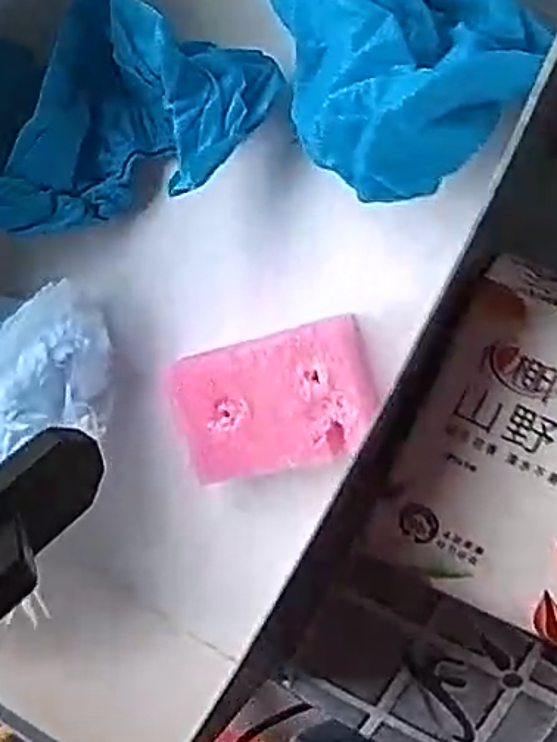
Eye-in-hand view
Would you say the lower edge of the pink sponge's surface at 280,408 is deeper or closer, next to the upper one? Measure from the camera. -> Deeper.
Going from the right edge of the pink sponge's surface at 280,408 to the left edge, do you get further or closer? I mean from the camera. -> Further.
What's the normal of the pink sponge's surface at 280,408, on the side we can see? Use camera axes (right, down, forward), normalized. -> x=-0.37, y=0.25, z=-0.90
